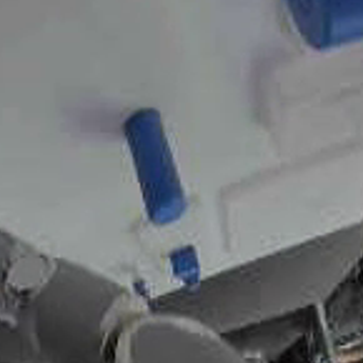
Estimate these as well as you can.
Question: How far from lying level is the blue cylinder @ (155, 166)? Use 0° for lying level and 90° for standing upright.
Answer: 88 degrees

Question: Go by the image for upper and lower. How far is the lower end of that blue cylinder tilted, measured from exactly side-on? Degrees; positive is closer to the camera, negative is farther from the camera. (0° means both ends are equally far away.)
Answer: 33

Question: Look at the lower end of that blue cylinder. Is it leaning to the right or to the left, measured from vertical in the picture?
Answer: Right

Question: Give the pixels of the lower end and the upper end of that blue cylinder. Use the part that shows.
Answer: (171, 221) and (137, 112)

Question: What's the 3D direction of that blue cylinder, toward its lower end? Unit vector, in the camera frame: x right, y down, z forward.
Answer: (0.31, 0.81, -0.49)

